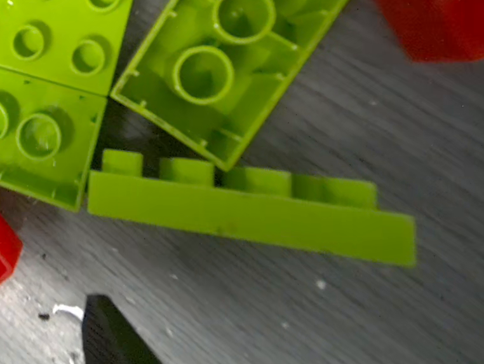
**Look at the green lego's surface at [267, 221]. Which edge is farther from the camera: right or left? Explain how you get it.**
Normal (right, down, forward): [0.29, 0.15, -0.95]
Result: The right edge

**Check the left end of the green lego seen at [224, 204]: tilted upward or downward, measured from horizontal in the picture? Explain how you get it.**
Ends: left [88, 184]; right [414, 232]
Result: Upward

